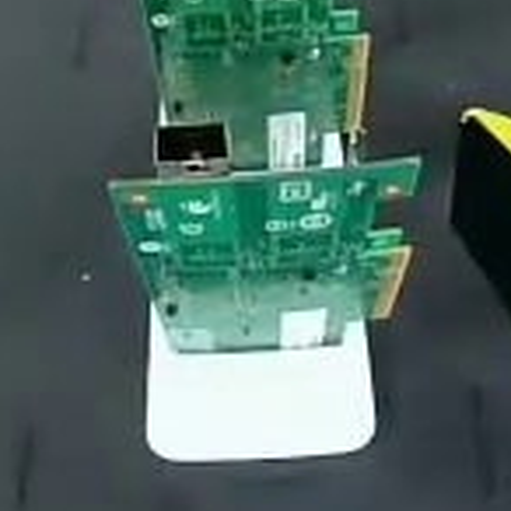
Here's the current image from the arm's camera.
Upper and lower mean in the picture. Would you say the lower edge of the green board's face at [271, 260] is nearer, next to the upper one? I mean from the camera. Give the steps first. Normal (right, down, forward): (0.05, 0.90, -0.43)
Result: no
